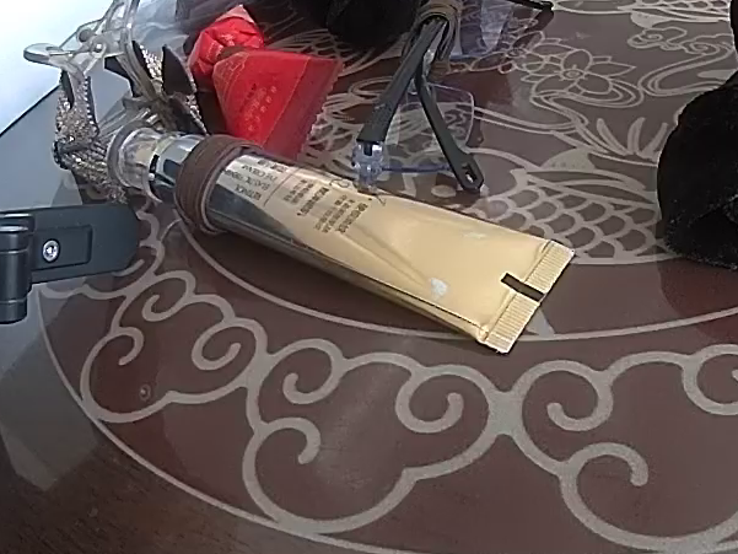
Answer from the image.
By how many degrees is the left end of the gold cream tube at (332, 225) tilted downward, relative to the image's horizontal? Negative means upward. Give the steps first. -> Ends: left (115, 150); right (552, 307)
Result: -20
